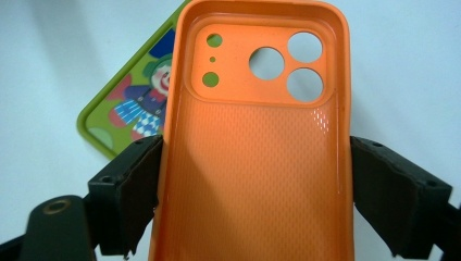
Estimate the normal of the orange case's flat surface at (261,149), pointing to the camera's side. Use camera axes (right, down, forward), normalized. (-0.02, -0.22, -0.98)
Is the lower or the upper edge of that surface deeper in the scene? Upper.
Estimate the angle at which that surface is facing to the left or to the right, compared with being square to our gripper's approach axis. Left by 2°.
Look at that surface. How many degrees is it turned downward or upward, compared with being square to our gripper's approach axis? Up by 30°.
